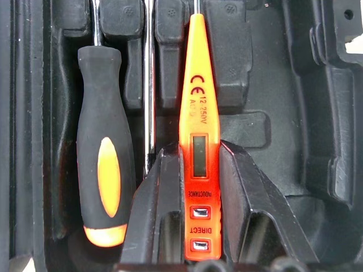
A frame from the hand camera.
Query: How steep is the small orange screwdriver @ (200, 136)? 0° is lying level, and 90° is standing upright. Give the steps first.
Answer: Ends: lower (204, 261); upper (196, 13)
Axis, upper to lower (right, down, forward): (0.03, 1.00, -0.04)
Up: (0.15, -0.05, -0.99)
Result: 0°
